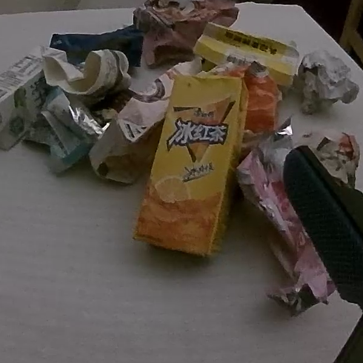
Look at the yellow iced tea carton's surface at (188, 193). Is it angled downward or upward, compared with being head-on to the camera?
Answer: Up.
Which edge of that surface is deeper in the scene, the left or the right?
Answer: Left.
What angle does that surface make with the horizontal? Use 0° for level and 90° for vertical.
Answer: 29 deg.
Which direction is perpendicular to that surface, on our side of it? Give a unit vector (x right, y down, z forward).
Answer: (-0.25, -0.26, -0.93)
